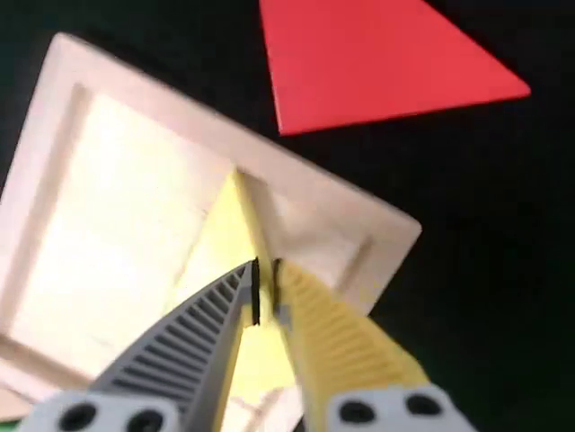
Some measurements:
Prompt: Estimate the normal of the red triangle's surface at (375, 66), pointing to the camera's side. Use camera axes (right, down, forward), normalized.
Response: (-0.07, 0.23, -0.97)

